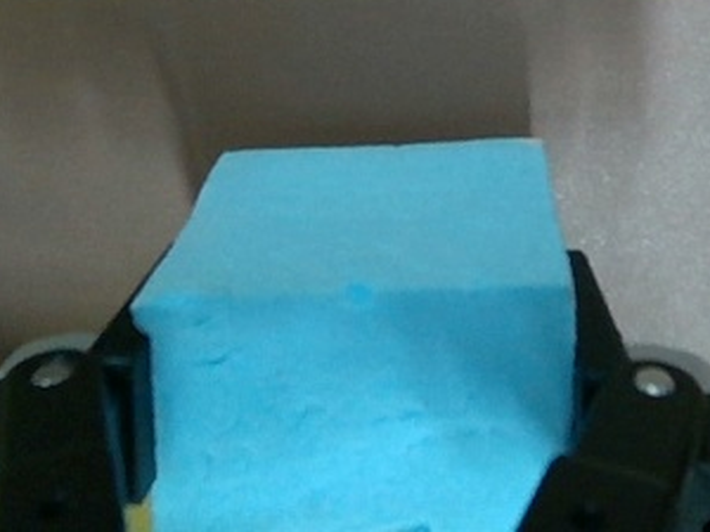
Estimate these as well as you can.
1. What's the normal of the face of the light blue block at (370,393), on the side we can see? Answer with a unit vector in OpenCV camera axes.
(-0.10, 0.38, -0.92)
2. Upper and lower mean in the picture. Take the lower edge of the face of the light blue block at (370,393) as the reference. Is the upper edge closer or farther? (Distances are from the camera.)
closer
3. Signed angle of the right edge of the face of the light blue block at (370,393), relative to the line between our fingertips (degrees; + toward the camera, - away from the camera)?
1
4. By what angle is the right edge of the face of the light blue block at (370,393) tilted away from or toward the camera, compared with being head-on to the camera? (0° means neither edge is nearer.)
toward by 6 degrees
